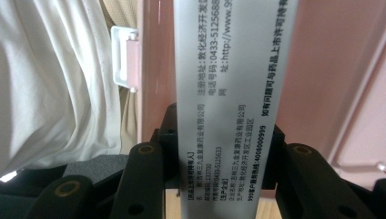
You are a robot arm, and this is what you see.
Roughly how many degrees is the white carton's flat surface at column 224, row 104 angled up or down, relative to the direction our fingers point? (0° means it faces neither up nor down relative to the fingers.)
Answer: 8° down
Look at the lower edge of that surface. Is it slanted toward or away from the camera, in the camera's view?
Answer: away
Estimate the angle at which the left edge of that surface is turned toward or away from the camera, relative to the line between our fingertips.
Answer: 2° away
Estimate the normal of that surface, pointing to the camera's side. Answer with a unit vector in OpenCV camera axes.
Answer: x=-0.02, y=0.43, z=-0.90
